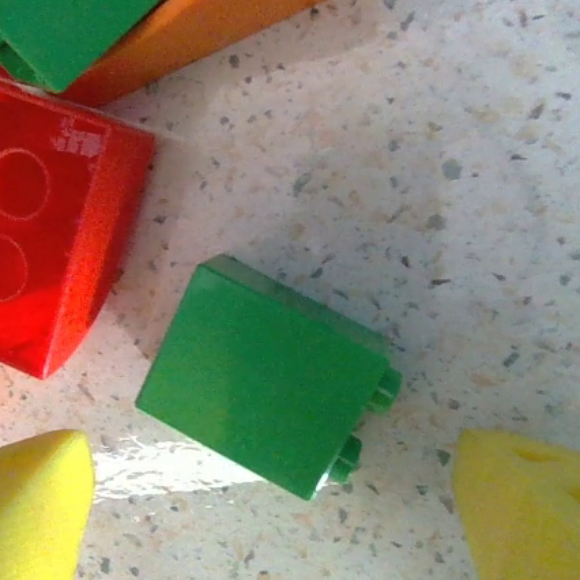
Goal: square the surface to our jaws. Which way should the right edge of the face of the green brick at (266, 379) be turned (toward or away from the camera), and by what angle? Turn it 9° away from the camera.
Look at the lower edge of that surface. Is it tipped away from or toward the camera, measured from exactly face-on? Away from the camera.
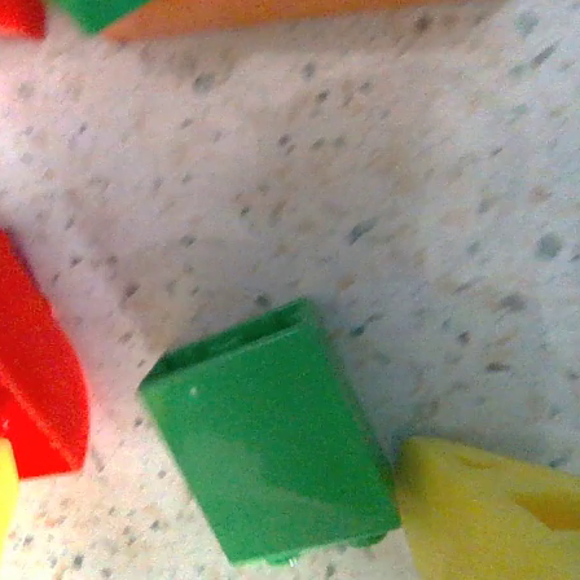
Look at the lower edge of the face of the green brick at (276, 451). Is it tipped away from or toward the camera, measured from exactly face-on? Away from the camera.
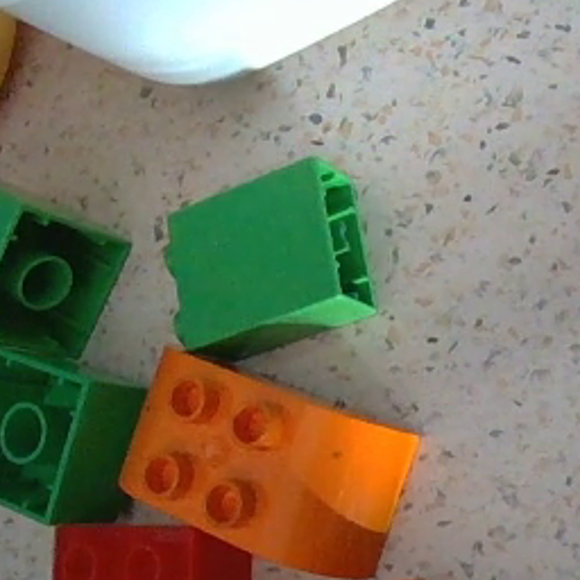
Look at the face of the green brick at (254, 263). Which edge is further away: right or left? The left edge.
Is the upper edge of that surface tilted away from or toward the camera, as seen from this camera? Away from the camera.
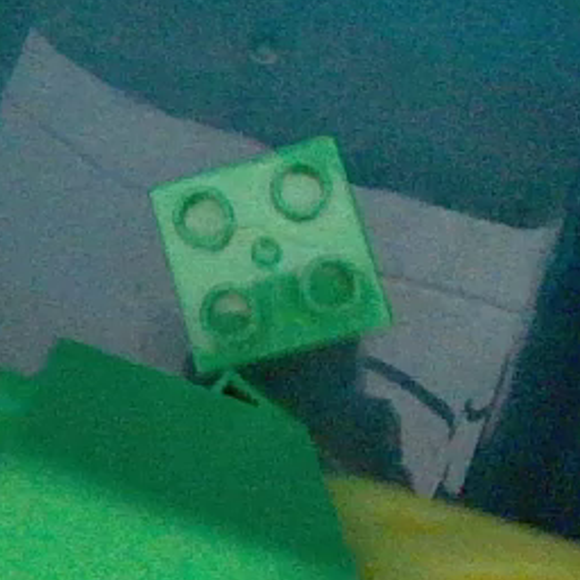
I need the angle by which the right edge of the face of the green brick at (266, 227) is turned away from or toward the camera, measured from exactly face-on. 2° toward the camera.
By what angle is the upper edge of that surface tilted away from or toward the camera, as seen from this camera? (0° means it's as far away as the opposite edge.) 6° away from the camera.
